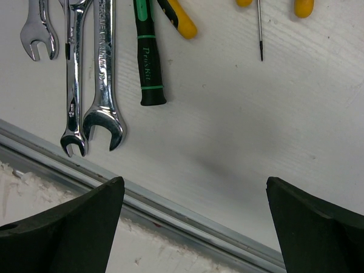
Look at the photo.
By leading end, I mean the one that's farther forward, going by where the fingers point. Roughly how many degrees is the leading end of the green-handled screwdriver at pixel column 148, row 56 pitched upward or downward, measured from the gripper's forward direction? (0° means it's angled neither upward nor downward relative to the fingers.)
57° up.
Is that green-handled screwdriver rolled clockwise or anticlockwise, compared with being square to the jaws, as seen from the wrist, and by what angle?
3° anticlockwise.
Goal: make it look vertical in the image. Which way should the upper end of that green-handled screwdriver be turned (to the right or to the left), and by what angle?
Turn it 5° right.
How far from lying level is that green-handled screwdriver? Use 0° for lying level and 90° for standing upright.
6°.
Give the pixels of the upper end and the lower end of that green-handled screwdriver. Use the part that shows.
column 143, row 0 and column 152, row 105
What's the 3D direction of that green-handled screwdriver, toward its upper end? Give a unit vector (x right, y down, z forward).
[-0.06, -0.98, -0.21]
